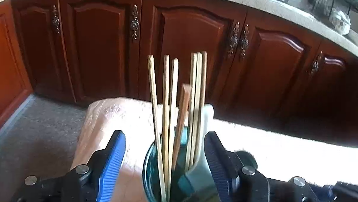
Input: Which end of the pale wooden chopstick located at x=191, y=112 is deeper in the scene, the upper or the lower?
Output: Lower
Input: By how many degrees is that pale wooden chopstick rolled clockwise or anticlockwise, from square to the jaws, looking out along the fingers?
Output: 0°
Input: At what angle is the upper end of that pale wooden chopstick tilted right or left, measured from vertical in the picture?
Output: Right by 3°
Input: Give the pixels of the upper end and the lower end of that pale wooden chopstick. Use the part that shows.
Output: x=193, y=53 and x=187, y=172
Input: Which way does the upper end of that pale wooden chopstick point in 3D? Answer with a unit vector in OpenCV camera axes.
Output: [0.03, -0.95, -0.31]
